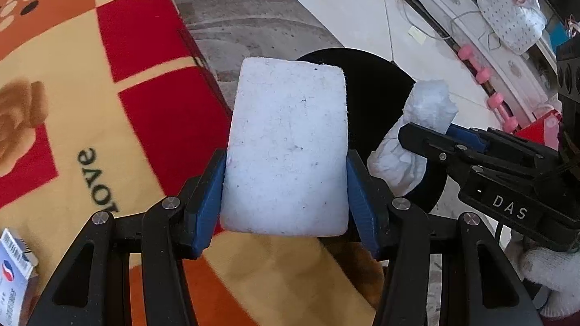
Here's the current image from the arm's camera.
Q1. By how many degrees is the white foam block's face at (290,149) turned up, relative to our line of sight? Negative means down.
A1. 11

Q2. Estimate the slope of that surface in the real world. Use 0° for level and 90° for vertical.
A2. 11°.

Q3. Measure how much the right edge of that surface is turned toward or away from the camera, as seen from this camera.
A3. Away by 7°.

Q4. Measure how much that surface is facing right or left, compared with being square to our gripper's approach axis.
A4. Right by 7°.

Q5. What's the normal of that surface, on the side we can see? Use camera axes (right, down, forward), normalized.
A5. [0.12, -0.13, -0.98]

